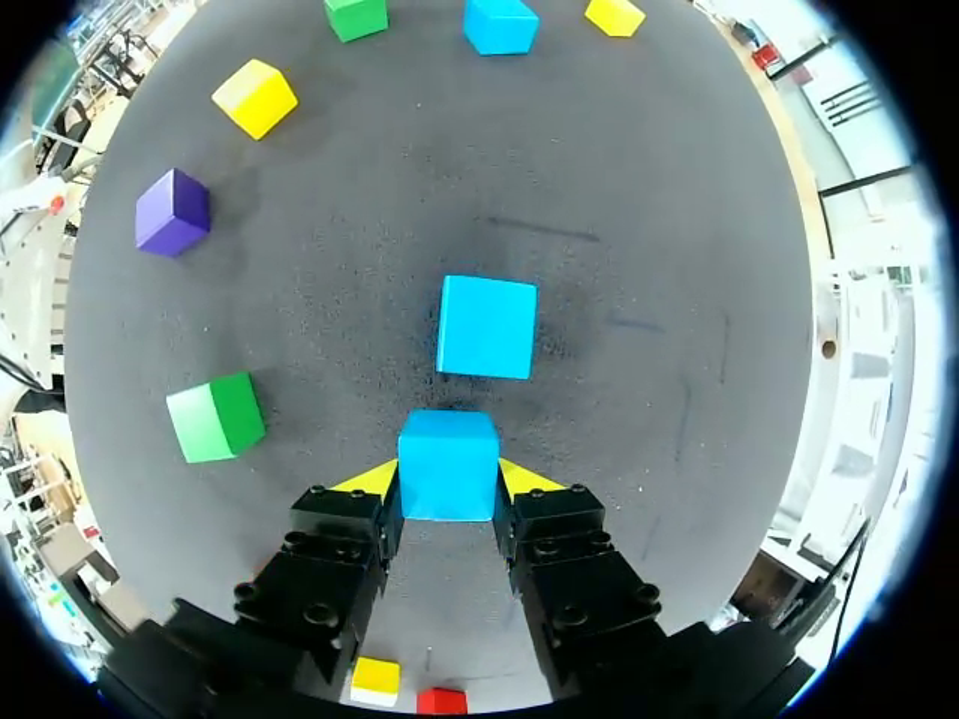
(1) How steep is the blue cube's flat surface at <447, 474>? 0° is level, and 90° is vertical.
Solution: 1 degree
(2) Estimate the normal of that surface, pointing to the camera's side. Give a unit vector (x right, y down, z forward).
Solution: [0.13, 0.06, -0.99]
